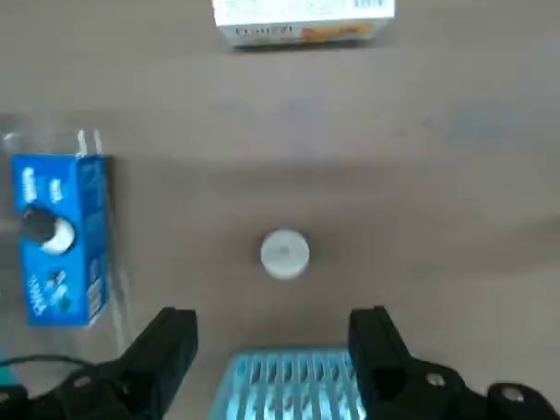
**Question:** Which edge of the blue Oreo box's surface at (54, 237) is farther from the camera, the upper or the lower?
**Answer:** Lower

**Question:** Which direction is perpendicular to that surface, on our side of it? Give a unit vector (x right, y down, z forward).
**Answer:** (-0.03, 0.22, -0.97)

